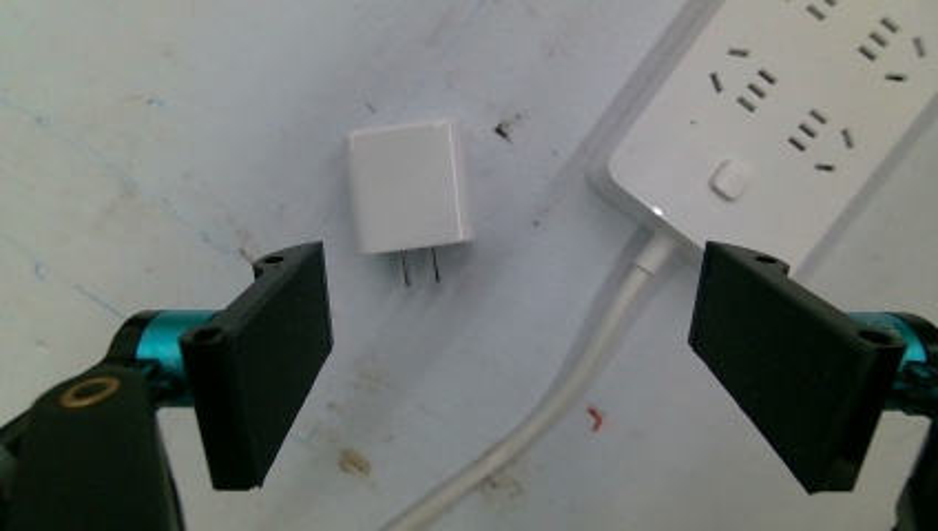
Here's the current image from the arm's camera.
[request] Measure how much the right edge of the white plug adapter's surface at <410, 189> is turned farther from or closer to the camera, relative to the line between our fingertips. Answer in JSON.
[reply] {"direction": "farther", "degrees": 3}
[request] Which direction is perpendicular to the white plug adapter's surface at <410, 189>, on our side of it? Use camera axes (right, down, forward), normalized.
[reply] x=0.04, y=0.05, z=-1.00
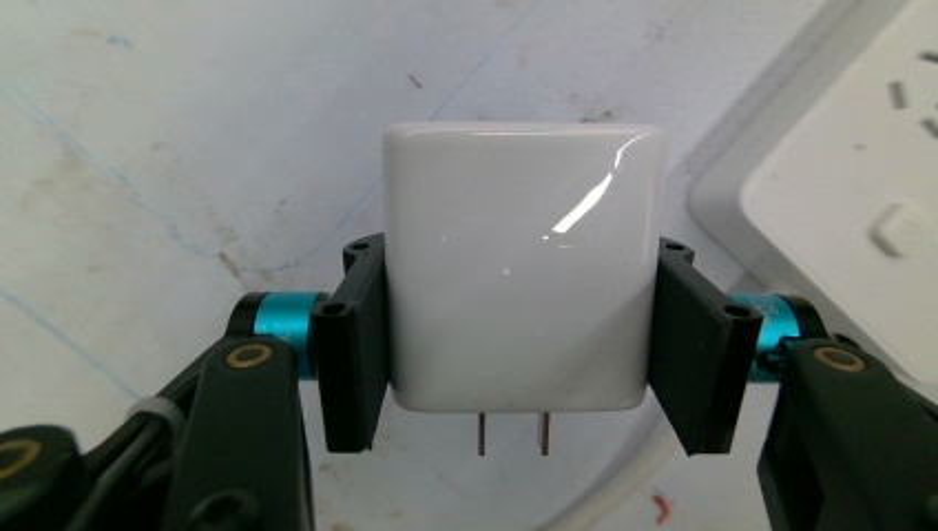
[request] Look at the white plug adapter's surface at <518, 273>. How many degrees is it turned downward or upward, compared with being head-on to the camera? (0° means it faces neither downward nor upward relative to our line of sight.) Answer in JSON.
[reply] {"direction": "down", "degrees": 12}
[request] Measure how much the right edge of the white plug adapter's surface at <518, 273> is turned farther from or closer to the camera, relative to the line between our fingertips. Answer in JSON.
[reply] {"direction": "none", "degrees": 0}
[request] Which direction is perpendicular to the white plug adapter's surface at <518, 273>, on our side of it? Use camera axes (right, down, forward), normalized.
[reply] x=0.01, y=0.20, z=-0.98
